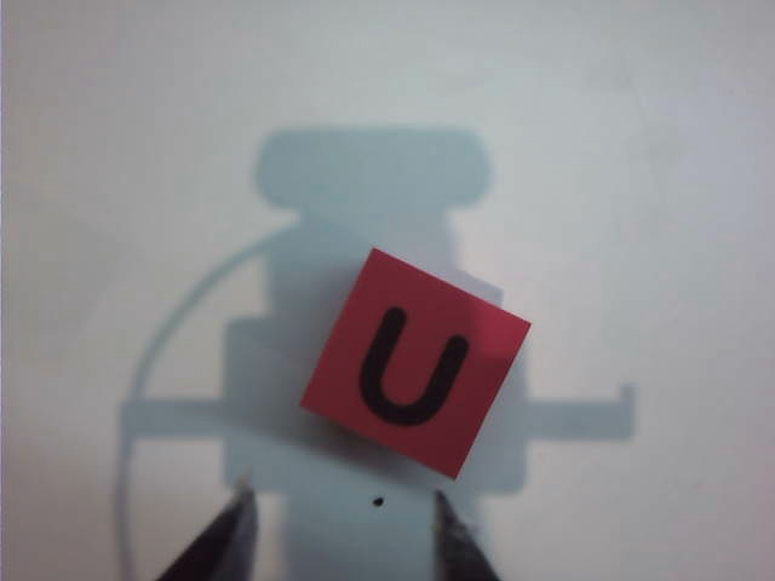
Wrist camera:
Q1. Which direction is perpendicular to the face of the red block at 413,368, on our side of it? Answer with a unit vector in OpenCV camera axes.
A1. x=-0.02, y=0.01, z=-1.00

